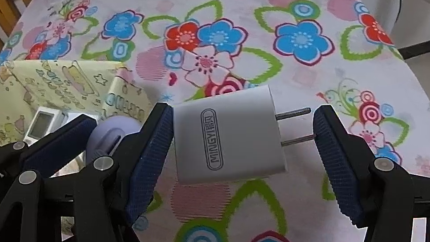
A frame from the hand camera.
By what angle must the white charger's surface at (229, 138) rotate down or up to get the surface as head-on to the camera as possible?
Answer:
turn it down by 13 degrees
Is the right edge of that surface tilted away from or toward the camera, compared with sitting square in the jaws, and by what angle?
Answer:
toward by 9 degrees
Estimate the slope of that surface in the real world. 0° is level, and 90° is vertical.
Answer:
13 degrees
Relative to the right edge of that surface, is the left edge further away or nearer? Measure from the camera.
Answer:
further away
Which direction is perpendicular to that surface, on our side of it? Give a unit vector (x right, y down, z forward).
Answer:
(-0.25, -0.28, -0.93)
